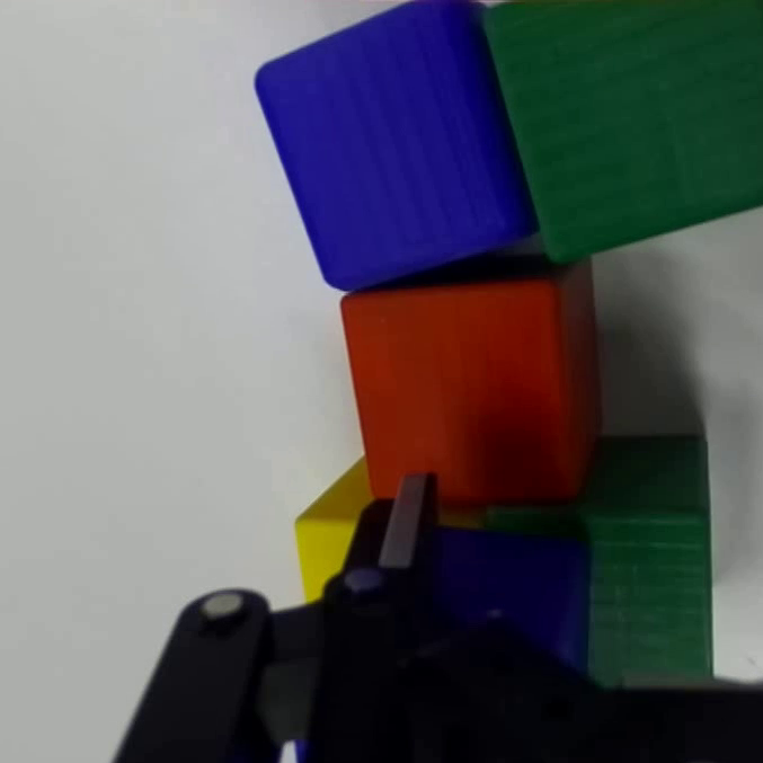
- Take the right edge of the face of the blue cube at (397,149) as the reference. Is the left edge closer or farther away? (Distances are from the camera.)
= farther away
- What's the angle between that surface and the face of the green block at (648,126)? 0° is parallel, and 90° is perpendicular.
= 0°
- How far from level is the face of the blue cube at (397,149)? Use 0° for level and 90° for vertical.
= 0°
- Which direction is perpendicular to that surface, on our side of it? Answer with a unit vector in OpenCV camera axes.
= (-0.37, 0.30, -0.88)
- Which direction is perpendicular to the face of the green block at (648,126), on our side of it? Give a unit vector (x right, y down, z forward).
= (-0.37, 0.29, -0.88)
